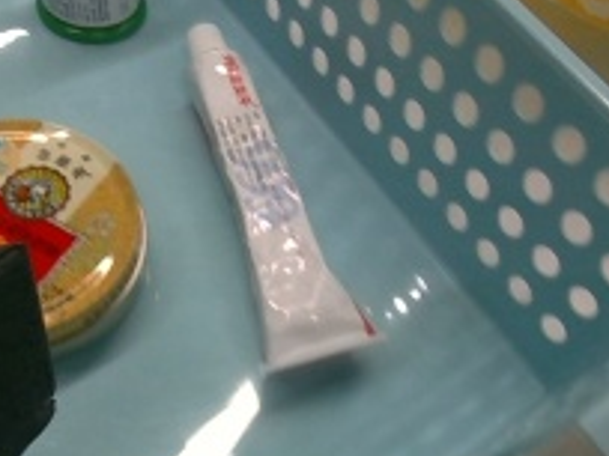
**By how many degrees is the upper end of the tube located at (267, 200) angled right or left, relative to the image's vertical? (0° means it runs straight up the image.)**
left by 21°

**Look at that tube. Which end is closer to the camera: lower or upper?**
the lower end

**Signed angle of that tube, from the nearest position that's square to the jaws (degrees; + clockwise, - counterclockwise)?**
-24

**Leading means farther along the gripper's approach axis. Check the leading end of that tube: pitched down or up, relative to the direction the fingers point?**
up

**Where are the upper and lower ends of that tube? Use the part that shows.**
(199, 23) and (327, 359)

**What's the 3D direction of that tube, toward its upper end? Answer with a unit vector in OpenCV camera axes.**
x=-0.33, y=-0.83, z=0.46

